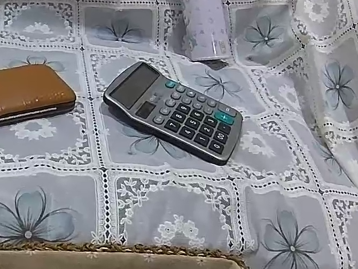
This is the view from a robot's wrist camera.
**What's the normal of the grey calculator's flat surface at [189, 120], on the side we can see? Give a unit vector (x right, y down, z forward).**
[0.30, -0.78, -0.55]

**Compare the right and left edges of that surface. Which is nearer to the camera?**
left

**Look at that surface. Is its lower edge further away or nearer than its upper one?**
nearer

